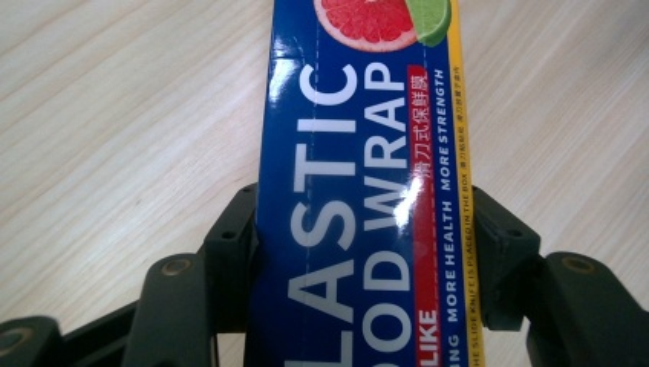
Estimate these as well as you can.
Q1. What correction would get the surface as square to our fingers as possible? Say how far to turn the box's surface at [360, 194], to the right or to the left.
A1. turn it 2° to the right

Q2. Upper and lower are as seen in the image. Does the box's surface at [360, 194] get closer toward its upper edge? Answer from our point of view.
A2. no

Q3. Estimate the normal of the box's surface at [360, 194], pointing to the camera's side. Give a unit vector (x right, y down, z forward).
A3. [-0.03, -0.28, -0.96]

